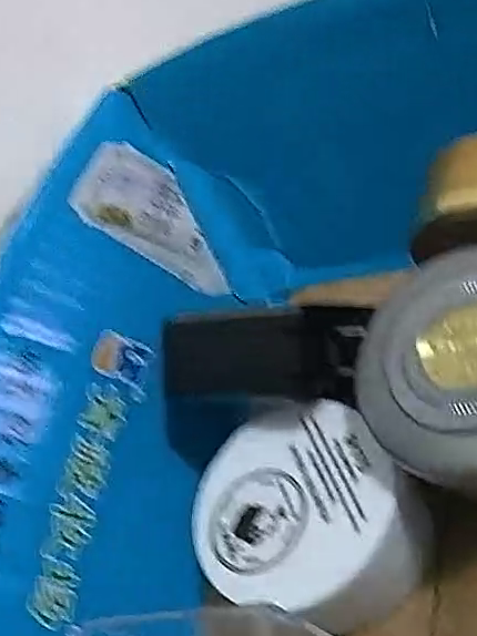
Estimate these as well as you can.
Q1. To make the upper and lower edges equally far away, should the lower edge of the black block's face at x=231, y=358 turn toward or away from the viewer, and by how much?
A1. turn it toward the viewer by 4 degrees

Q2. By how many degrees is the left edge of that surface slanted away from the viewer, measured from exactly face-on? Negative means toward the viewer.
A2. 36

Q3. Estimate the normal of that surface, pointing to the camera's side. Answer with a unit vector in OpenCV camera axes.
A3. x=-0.58, y=0.01, z=-0.82

